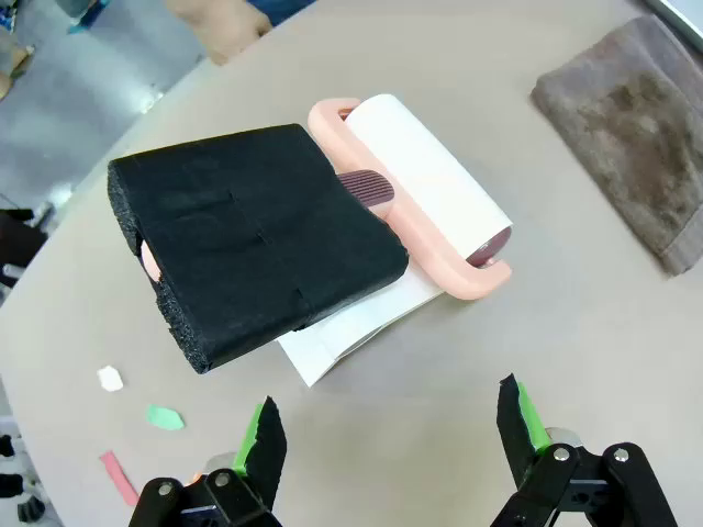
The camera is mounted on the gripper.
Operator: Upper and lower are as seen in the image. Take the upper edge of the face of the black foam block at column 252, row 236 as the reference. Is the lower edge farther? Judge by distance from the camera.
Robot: Nope.
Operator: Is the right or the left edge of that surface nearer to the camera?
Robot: Left.
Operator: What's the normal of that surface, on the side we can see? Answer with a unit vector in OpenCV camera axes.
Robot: x=0.40, y=-0.52, z=-0.75
